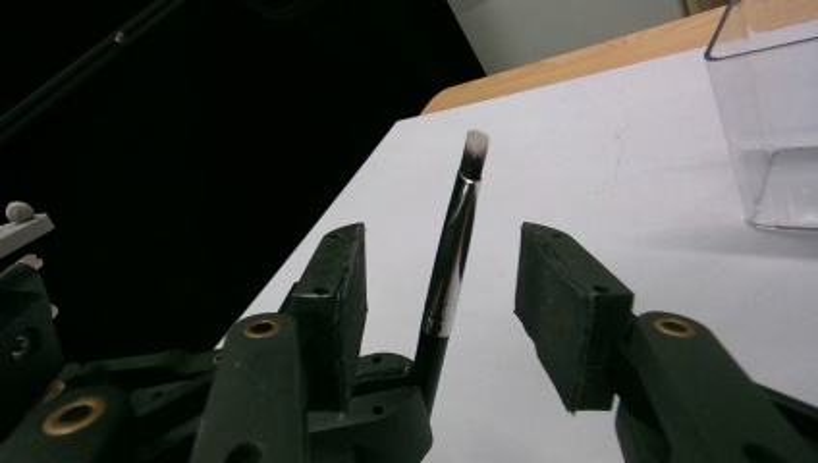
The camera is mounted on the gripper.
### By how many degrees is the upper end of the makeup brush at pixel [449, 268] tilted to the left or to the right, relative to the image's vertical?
12 degrees to the right

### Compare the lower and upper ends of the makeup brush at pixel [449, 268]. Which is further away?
The lower end

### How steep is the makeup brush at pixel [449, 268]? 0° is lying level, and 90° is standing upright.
45 degrees

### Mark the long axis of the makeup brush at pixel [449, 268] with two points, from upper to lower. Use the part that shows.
[479, 130] and [418, 410]

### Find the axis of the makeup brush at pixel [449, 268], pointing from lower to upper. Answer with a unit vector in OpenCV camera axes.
(0.14, -0.89, -0.43)

